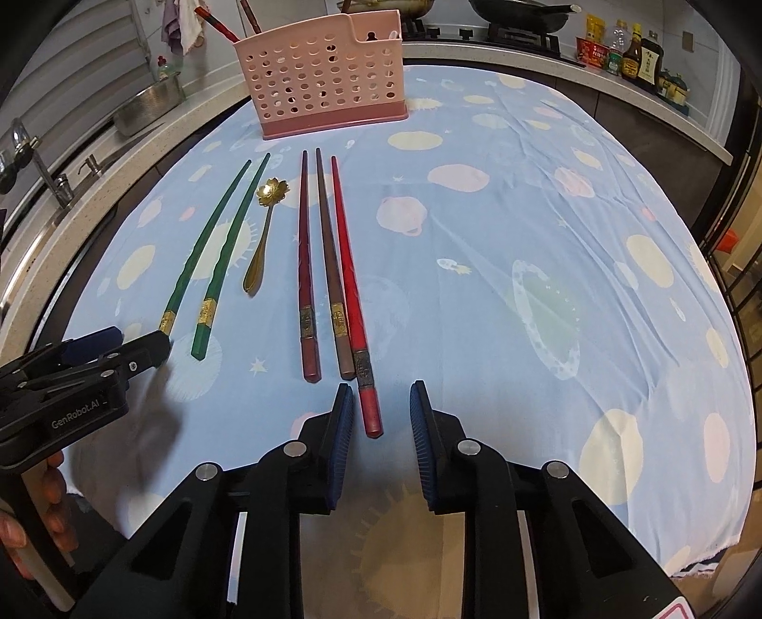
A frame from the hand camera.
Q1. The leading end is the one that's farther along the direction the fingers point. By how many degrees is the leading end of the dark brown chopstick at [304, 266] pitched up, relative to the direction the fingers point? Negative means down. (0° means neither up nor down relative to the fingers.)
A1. 42

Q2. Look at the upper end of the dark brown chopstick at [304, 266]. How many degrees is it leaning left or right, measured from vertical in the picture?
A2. left by 2 degrees

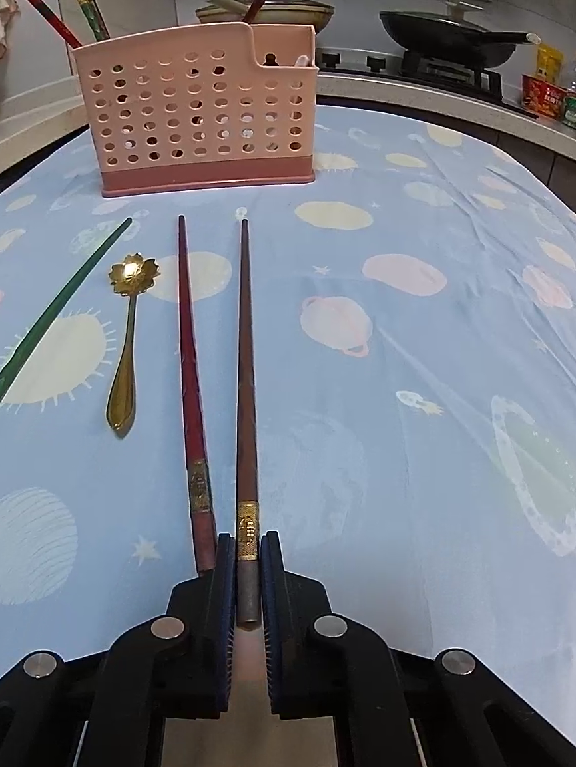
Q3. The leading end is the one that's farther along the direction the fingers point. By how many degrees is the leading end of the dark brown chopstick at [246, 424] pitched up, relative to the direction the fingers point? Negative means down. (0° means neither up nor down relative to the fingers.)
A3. 41

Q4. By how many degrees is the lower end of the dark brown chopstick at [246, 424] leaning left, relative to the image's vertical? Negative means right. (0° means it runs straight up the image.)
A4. 0

